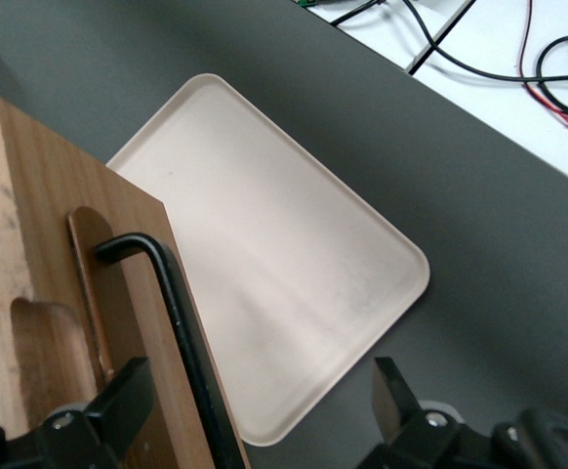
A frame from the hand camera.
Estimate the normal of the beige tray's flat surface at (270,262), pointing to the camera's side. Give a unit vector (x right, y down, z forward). [-0.17, -0.20, -0.97]
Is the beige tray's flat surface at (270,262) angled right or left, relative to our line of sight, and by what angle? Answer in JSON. {"direction": "left", "degrees": 12}
